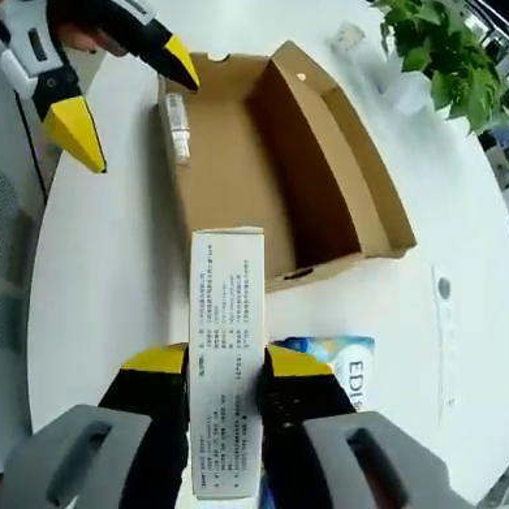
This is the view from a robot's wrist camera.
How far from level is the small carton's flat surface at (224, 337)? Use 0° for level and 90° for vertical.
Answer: 12°
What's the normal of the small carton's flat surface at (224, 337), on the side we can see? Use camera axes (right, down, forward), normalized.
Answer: (0.13, -0.21, -0.97)
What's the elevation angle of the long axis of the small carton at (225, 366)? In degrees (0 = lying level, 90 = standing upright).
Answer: 5°
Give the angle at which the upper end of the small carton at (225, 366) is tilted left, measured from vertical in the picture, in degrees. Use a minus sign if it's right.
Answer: -2
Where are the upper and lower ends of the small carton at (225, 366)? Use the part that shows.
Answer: (229, 227) and (220, 499)
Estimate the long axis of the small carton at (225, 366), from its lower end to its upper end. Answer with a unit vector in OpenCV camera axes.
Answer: (0.00, -0.98, 0.21)
